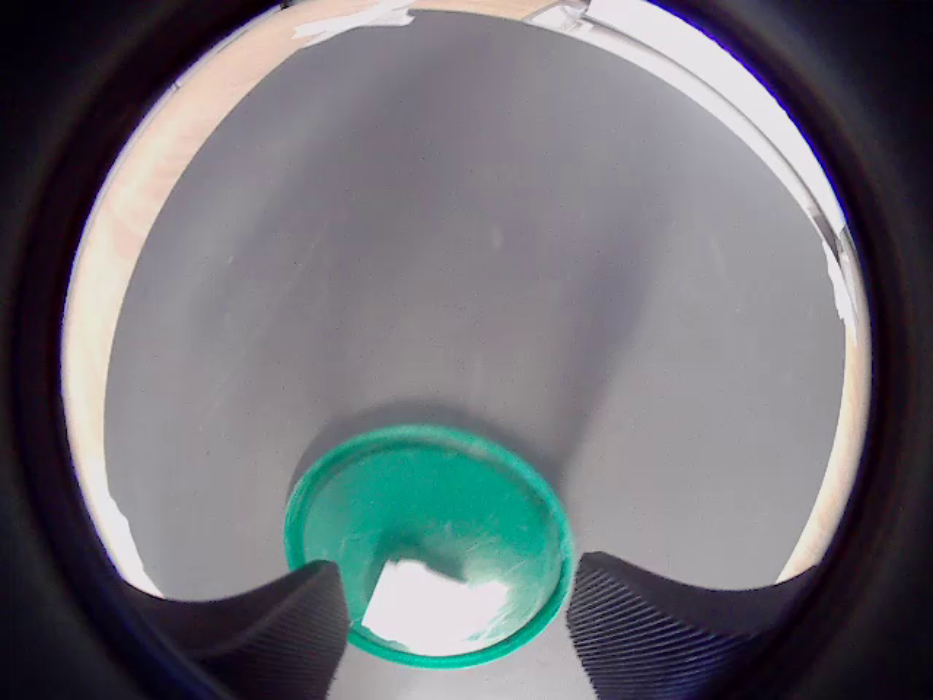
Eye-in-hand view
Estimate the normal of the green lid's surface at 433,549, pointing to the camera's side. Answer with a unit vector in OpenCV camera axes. [0.01, -0.12, -0.99]
